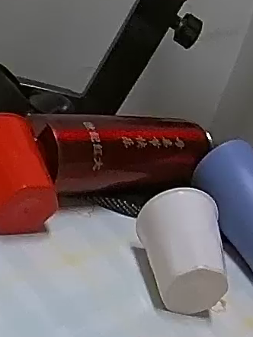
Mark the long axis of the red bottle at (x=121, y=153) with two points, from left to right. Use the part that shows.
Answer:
(x=31, y=154) and (x=211, y=153)
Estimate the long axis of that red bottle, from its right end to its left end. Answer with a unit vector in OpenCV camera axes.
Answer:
x=-0.74, y=0.03, z=-0.67
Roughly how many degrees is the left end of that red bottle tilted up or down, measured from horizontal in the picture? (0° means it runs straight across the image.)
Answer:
0 degrees
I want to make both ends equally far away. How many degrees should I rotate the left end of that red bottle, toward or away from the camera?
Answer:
turn it 43 degrees away from the camera
